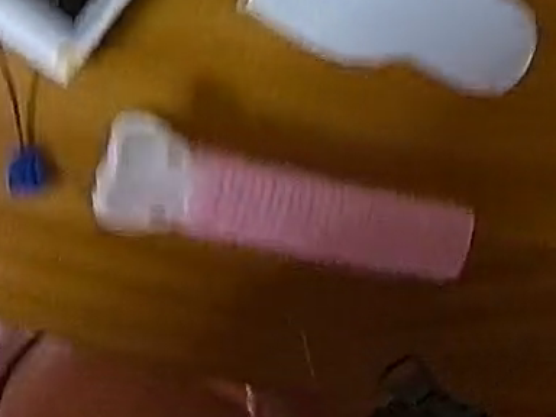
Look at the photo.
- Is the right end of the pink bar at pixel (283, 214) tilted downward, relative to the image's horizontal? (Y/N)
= Y
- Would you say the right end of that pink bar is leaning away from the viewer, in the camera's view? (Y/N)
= Y
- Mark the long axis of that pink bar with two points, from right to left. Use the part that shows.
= (470, 247) and (98, 165)
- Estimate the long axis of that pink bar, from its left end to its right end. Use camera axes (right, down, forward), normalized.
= x=0.94, y=0.23, z=0.26
